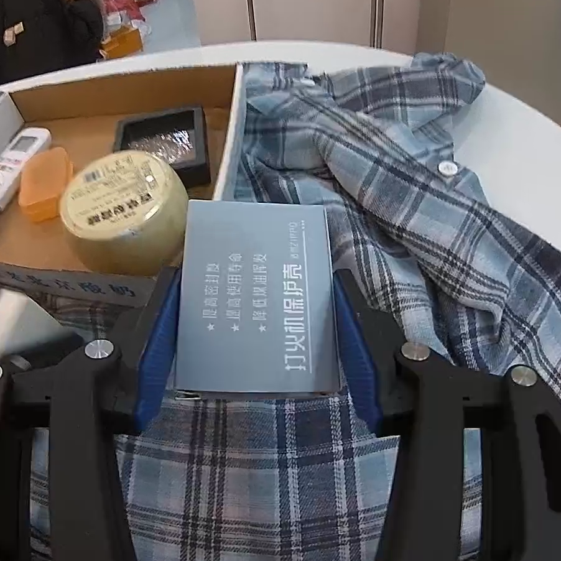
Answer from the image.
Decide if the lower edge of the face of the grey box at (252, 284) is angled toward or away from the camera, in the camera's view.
toward
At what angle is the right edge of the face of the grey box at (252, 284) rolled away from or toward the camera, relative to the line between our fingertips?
4° away
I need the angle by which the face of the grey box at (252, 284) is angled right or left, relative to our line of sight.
4° right
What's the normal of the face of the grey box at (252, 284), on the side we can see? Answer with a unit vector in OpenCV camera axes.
(0.13, -0.38, -0.91)
